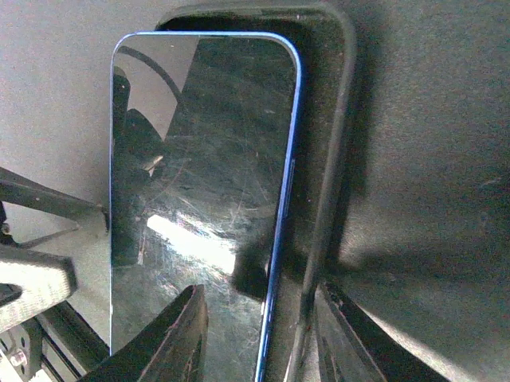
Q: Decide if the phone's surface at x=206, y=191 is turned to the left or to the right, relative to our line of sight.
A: left
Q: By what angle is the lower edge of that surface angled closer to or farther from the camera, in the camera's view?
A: farther by 12 degrees
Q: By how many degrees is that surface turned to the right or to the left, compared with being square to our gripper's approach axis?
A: left by 25 degrees
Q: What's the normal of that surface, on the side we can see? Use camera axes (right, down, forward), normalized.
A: [-0.42, 0.17, -0.89]
